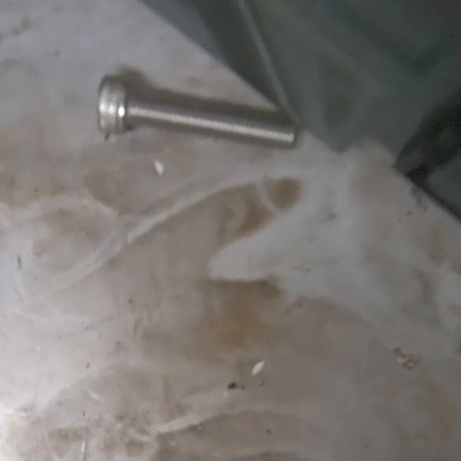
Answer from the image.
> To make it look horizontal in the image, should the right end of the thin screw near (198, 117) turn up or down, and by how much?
turn it up by 9°
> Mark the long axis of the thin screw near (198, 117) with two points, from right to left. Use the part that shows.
(298, 133) and (97, 102)
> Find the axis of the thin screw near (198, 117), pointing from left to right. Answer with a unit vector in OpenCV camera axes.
(0.98, 0.18, 0.01)
